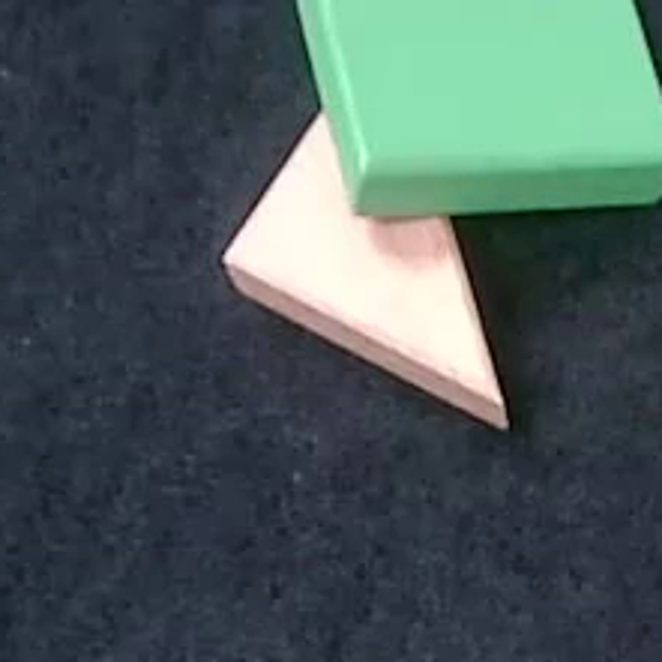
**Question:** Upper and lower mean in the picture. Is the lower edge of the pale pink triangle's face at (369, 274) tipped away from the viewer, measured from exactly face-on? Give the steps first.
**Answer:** Normal (right, down, forward): [-0.20, -0.32, -0.93]
Result: No

